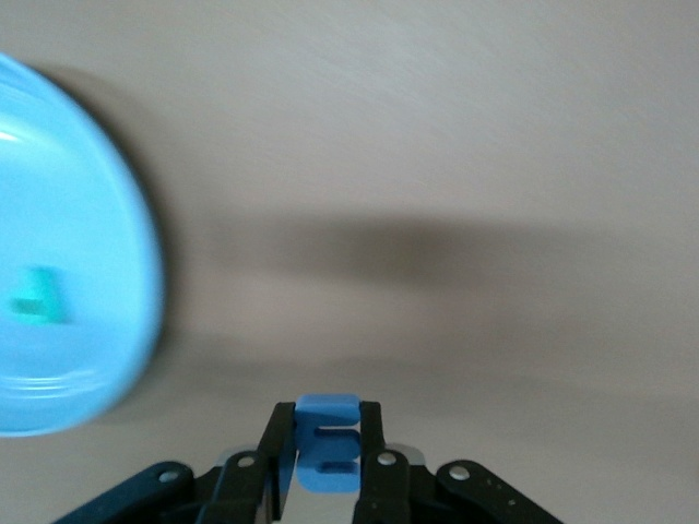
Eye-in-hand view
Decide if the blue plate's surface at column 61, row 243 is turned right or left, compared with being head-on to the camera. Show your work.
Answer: Normal (right, down, forward): x=-0.15, y=0.22, z=-0.96
Result: Left
